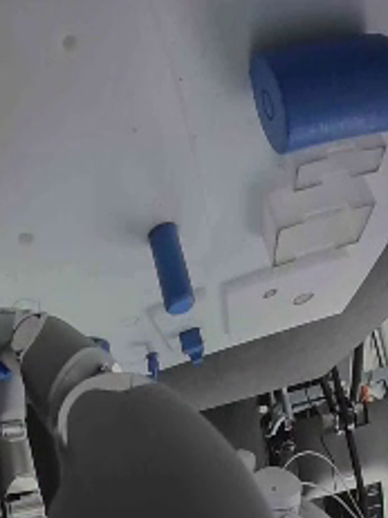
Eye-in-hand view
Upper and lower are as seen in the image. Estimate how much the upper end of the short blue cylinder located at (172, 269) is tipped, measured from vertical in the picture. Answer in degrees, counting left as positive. 14
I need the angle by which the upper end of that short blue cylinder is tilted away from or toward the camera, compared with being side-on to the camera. 27 deg away from the camera
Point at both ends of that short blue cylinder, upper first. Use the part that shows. (160, 224) and (182, 313)
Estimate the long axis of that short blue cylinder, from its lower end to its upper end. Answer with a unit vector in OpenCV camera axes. x=-0.28, y=-0.85, z=0.46
